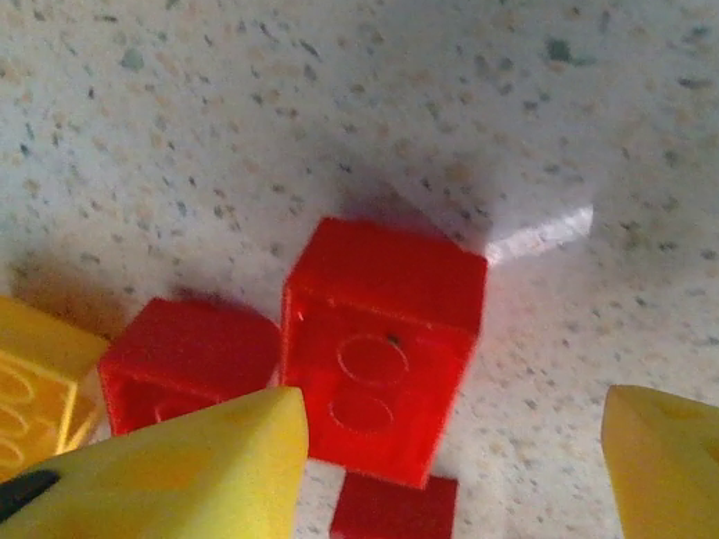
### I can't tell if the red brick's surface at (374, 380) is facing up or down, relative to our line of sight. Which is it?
down

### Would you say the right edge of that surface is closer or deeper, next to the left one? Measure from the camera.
closer

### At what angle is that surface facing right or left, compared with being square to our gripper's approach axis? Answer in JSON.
{"direction": "left", "degrees": 9}

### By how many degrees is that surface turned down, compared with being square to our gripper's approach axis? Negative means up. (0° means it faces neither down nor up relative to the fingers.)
7

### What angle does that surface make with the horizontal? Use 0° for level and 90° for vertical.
1°

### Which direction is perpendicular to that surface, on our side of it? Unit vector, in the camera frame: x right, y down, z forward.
x=-0.28, y=0.62, z=-0.73

